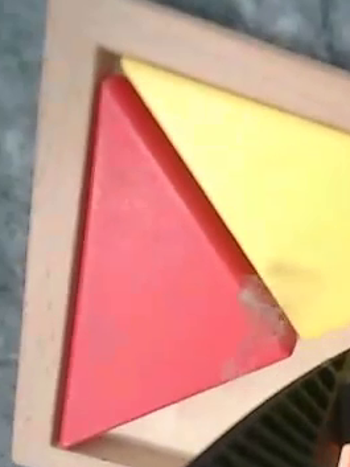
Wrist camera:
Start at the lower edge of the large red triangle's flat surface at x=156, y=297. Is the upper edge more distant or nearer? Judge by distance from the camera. nearer
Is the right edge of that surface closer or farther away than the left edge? closer
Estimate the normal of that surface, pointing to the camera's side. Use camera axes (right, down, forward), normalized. x=-0.39, y=0.37, z=-0.84
